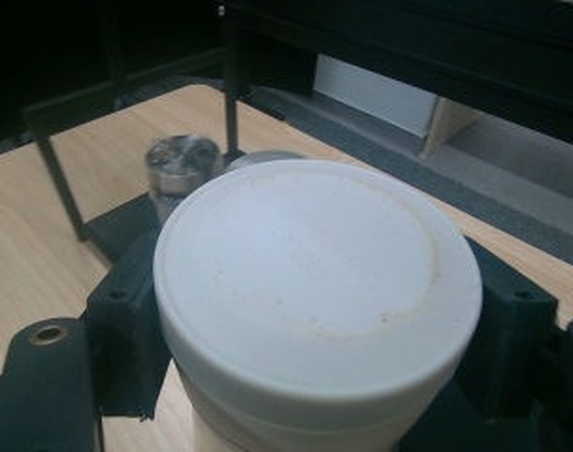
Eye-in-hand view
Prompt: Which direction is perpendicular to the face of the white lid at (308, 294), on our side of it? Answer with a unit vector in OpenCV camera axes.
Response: x=0.04, y=-0.74, z=-0.67

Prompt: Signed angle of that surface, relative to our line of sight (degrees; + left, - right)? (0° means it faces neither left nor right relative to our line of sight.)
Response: -6

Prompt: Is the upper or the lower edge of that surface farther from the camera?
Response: upper

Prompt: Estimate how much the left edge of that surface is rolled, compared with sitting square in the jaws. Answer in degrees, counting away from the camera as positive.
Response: 0

